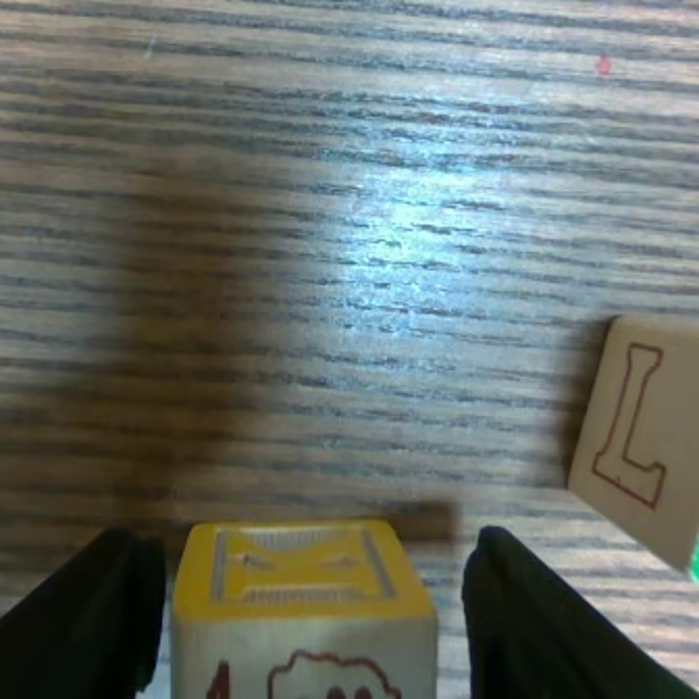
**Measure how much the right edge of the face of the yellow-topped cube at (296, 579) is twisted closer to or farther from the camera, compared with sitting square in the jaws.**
0 degrees

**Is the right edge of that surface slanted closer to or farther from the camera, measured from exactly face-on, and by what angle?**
farther from the camera by 2 degrees

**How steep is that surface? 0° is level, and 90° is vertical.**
90 degrees

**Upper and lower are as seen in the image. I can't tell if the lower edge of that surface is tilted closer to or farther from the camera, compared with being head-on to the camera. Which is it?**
closer to the camera

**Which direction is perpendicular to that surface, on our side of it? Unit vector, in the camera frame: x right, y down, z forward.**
(0.02, -0.99, -0.12)

